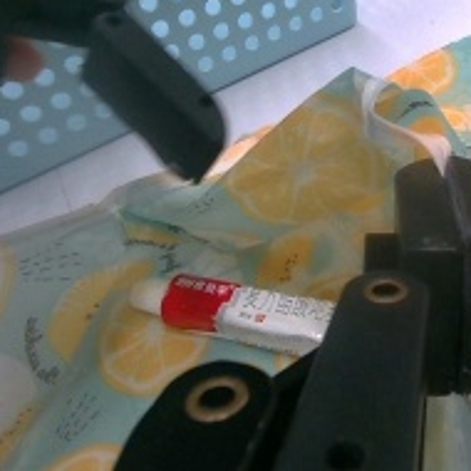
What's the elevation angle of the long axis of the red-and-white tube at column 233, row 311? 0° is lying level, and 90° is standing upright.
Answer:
1°
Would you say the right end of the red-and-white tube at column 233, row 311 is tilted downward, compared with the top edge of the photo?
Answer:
Yes
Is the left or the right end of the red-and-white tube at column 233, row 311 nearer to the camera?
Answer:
Right
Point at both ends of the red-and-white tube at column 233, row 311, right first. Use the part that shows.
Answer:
column 328, row 332 and column 132, row 289
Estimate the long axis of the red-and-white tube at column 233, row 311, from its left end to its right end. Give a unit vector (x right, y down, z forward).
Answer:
[0.87, 0.17, -0.46]
